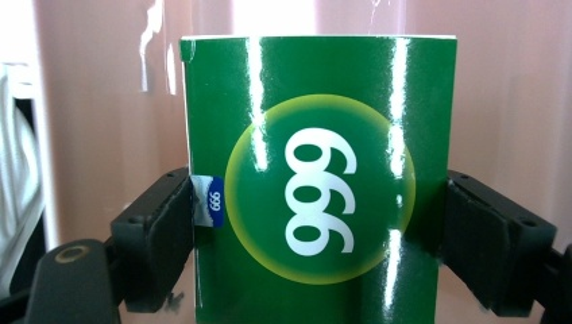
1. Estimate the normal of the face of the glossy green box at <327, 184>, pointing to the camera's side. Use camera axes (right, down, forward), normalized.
(-0.03, 0.15, -0.99)
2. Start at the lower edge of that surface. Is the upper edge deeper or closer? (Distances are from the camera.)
Closer
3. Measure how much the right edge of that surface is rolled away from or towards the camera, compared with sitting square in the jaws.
2 degrees towards the camera
